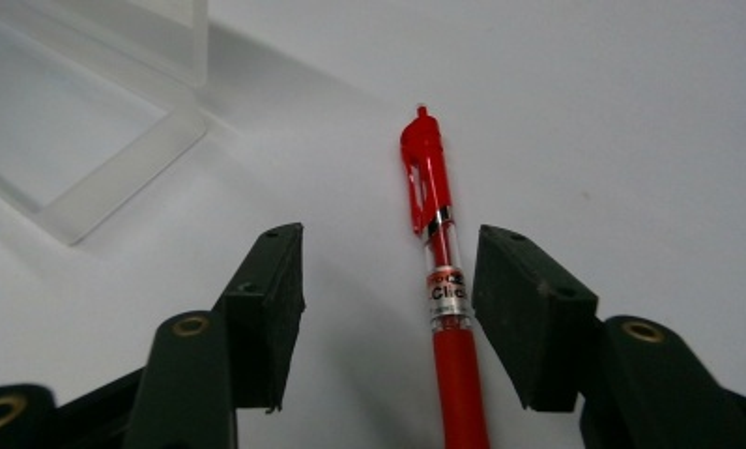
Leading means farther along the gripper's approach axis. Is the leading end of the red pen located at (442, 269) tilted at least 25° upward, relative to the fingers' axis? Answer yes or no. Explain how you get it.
Ends: upper (416, 108); lower (470, 448)
Axis, lower to upper (right, down, forward): x=-0.06, y=-0.87, z=0.49
Fingers: x=-0.06, y=-0.31, z=0.95
Result: yes
